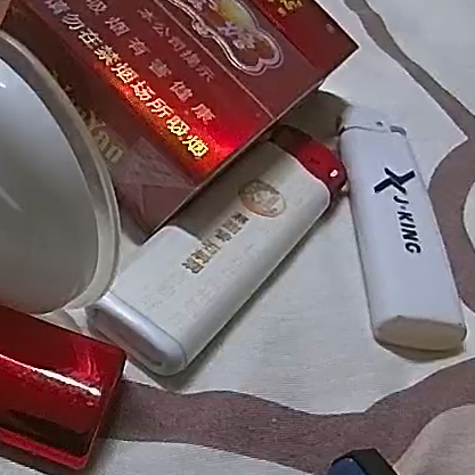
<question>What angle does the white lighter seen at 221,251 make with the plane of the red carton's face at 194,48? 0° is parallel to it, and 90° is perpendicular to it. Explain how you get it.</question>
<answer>Ends: upper 319,140; lower 119,359
Axis, lower to upper (right, down, forward): [0.47, -0.52, 0.71]
Other normal: [0.55, -0.43, -0.71]
Result: 1°</answer>
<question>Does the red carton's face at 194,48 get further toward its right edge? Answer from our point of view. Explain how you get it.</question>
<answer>Normal (right, down, forward): [0.55, -0.43, -0.71]
Result: Yep</answer>
